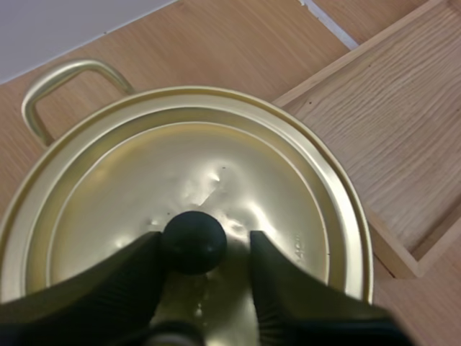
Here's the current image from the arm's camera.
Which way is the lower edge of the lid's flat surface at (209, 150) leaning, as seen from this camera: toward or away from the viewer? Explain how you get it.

Normal (right, down, forward): [0.08, -0.32, -0.94]
Result: toward the viewer

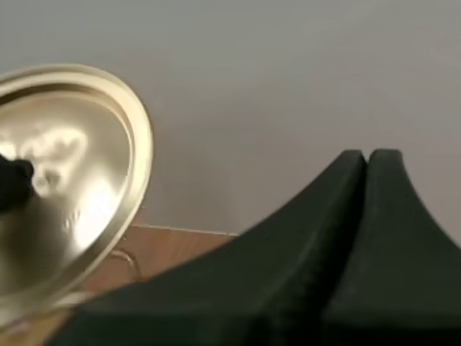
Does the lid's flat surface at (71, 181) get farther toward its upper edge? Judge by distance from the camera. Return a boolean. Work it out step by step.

Normal (right, down, forward): [-0.24, -0.40, -0.88]
Result: true

